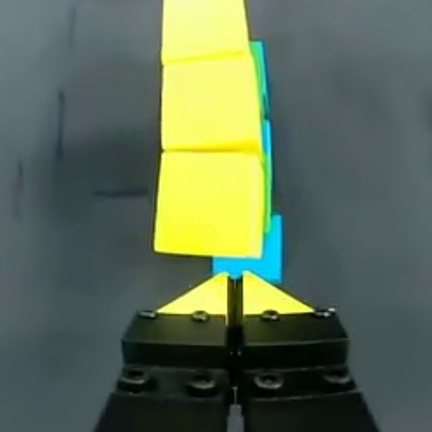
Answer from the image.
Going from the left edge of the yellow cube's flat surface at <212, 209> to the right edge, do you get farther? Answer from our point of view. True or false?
false

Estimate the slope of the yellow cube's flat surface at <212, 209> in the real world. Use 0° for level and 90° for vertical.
2°

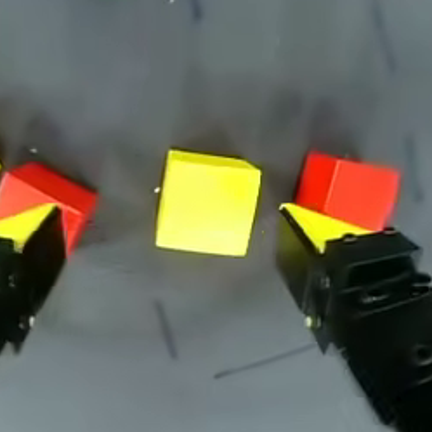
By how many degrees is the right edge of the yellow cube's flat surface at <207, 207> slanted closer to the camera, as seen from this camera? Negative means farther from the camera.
-5

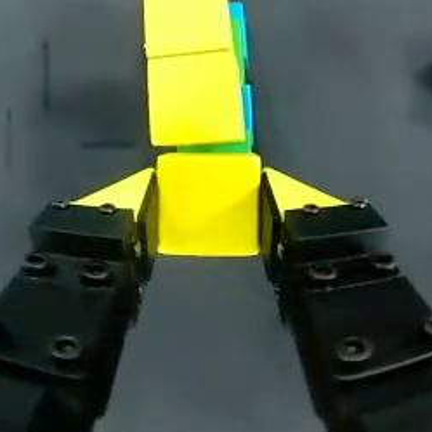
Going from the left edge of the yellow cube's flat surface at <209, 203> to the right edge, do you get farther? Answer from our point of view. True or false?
false

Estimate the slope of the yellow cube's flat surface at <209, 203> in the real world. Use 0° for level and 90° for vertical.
4°

